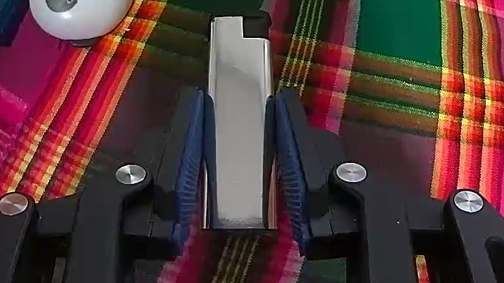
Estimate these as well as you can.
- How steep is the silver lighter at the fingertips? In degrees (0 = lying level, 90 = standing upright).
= 3°.
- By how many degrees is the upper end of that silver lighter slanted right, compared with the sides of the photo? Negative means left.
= 0
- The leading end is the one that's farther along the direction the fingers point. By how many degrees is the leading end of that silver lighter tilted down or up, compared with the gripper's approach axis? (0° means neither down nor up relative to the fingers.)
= 40° up.
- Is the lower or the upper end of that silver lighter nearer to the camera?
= Lower.
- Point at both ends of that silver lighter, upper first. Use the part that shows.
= (239, 12) and (238, 231)
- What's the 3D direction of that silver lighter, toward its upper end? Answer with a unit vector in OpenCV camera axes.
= x=-0.01, y=-0.97, z=0.25
